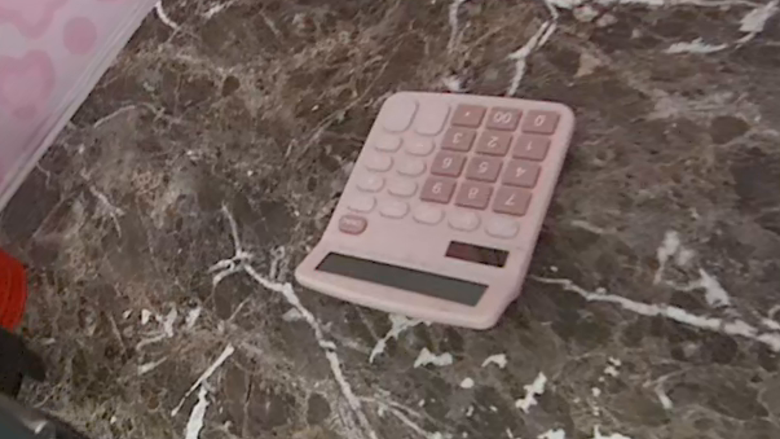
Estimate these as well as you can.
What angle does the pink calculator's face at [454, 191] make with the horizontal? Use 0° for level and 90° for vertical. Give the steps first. Normal (right, down, forward): x=-0.31, y=-0.55, z=-0.78
Up: x=-0.36, y=-0.44, z=-0.82
Result: 7°
